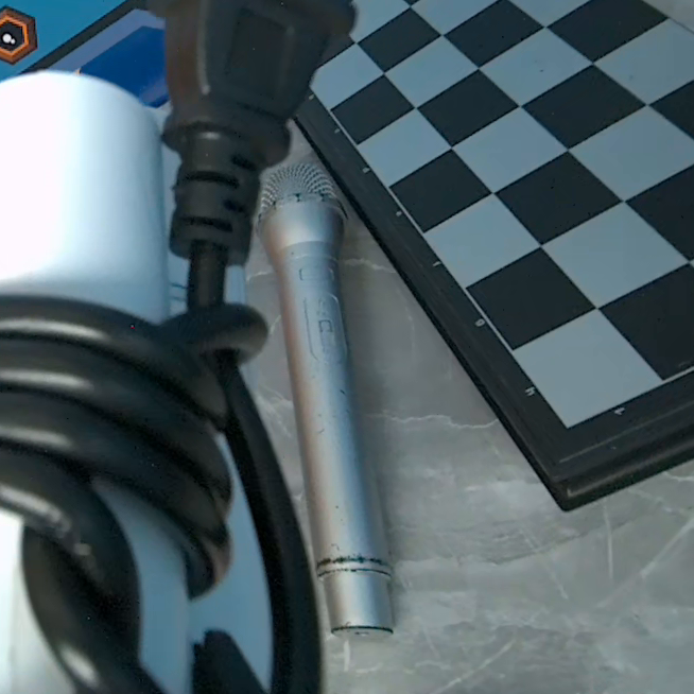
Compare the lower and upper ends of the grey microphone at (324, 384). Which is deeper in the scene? The upper end.
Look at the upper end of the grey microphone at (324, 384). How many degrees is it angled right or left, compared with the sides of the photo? 7° left.
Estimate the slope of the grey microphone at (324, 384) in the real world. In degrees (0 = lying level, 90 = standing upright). 4°.
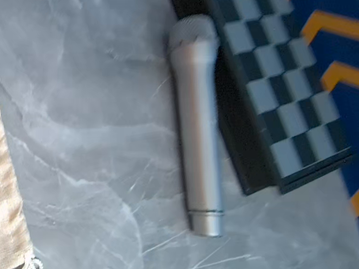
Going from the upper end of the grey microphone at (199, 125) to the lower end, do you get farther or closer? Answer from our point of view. Closer.
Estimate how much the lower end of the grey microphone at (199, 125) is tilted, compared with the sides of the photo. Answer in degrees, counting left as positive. -5
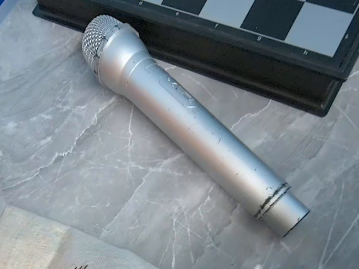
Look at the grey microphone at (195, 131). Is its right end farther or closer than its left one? Closer.
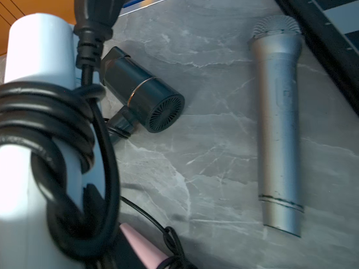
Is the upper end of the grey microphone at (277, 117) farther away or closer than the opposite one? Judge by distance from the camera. Farther away.
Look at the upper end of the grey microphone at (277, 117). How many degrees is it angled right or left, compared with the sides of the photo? 2° left.
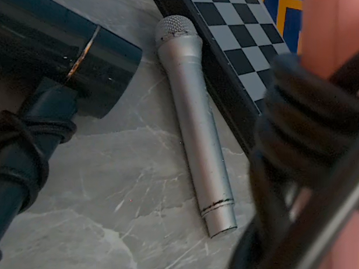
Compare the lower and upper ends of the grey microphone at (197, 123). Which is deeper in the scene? The upper end.
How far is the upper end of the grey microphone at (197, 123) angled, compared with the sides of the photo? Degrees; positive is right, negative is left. -14
